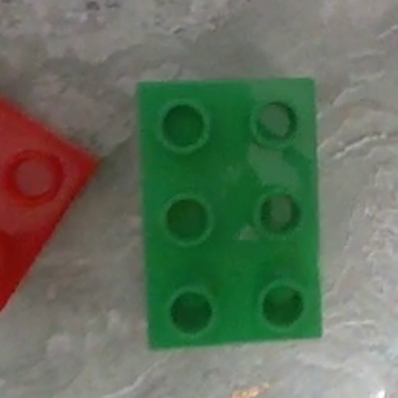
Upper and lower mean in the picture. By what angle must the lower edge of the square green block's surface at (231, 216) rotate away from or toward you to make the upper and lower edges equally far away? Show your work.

Normal (right, down, forward): x=0.05, y=0.09, z=-0.99
Result: Turn it toward me by 7°

